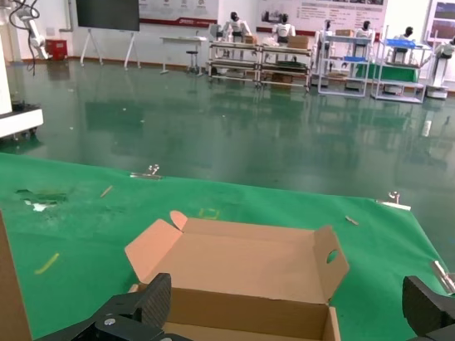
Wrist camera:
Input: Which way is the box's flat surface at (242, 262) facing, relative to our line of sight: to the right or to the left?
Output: to the right
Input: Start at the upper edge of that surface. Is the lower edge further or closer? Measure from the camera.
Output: closer
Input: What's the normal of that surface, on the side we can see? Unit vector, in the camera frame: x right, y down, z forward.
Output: [0.07, -0.97, -0.22]
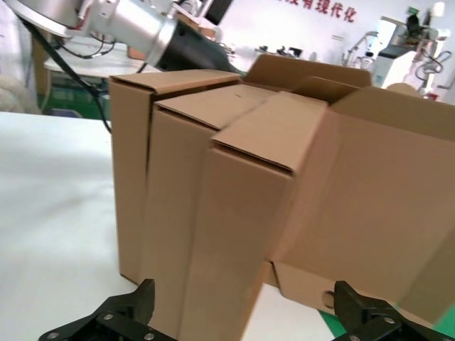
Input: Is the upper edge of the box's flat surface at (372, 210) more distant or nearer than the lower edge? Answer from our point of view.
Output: nearer
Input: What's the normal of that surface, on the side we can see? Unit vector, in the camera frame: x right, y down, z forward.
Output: [-0.37, 0.30, -0.88]
